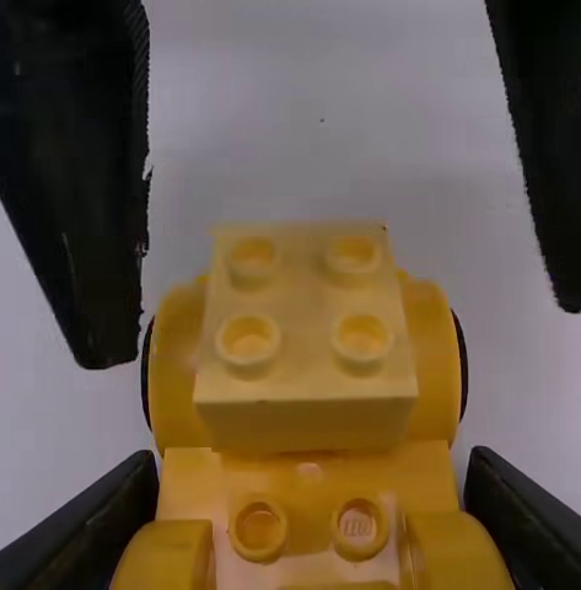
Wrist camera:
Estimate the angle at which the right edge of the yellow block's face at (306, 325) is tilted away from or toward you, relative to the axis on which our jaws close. 1 deg away from me.
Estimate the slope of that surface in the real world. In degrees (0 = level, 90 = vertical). 3 deg.
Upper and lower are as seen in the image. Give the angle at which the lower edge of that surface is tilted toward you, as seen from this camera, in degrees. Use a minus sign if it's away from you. 29
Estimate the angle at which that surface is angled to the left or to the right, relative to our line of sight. 0 deg.
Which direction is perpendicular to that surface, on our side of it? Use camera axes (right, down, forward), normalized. (-0.03, -0.54, -0.84)
